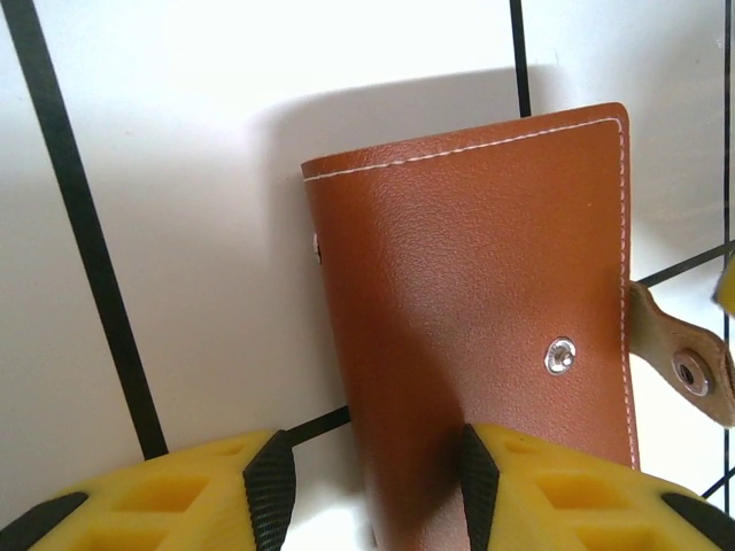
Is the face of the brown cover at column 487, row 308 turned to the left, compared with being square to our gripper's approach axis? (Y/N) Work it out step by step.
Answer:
Normal (right, down, forward): x=0.41, y=0.17, z=-0.90
Fingers: x=0.00, y=-0.44, z=0.90
Result: N
